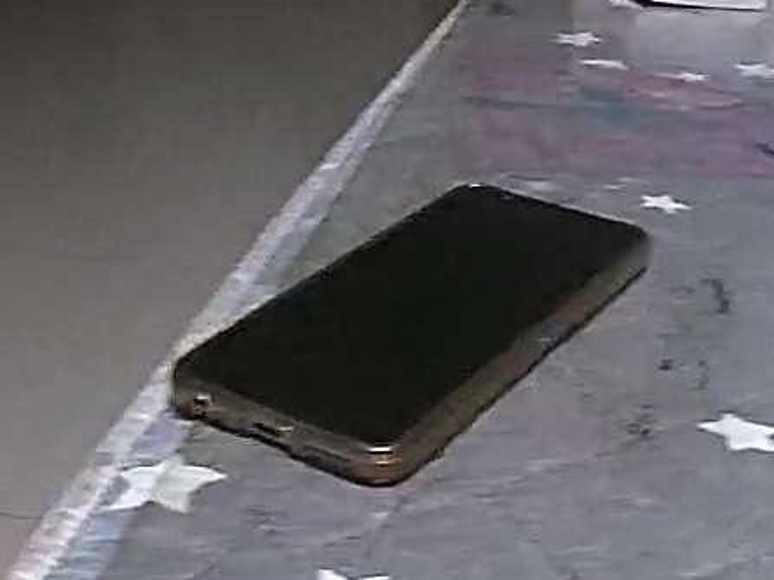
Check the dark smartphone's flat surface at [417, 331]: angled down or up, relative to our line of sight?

Up.

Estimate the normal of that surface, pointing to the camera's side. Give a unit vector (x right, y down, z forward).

[0.02, -0.88, -0.47]

